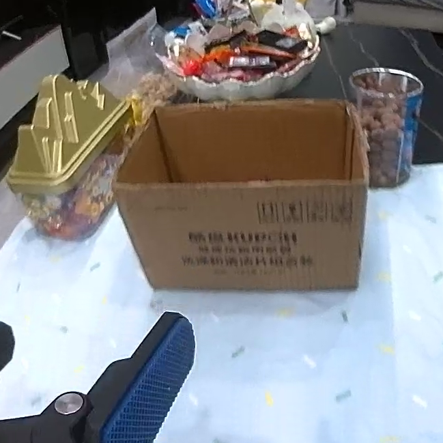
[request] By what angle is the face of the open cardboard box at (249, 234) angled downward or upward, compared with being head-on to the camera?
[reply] 46° down
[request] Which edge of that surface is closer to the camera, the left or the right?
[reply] right
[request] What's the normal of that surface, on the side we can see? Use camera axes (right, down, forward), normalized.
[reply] [-0.15, 0.70, -0.70]
